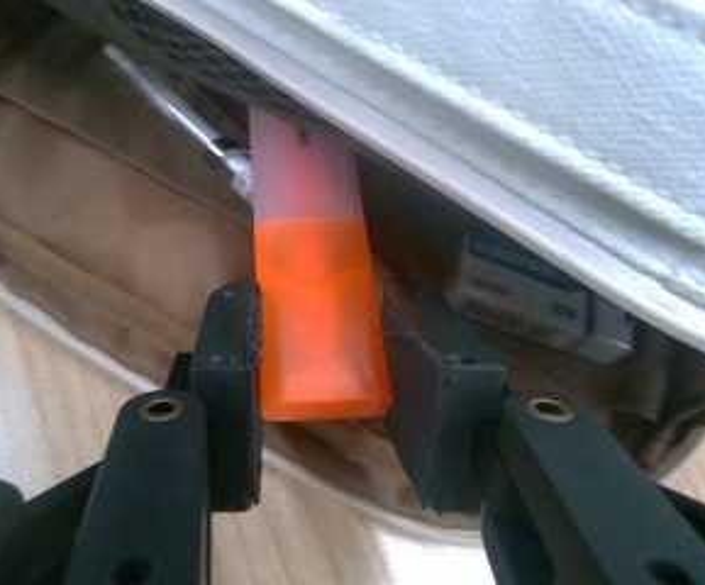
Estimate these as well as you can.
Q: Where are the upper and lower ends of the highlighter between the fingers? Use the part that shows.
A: <299, 102> and <329, 419>
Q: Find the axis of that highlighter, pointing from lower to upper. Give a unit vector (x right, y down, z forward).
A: x=-0.11, y=-0.86, z=0.50
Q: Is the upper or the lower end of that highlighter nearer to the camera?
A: The lower end.
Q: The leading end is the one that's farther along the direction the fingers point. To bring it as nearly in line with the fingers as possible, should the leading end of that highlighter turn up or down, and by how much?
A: Turn it 41 degrees down.
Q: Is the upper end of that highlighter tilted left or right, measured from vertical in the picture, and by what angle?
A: 5 degrees left.
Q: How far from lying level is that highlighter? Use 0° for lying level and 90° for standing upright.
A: 10 degrees.
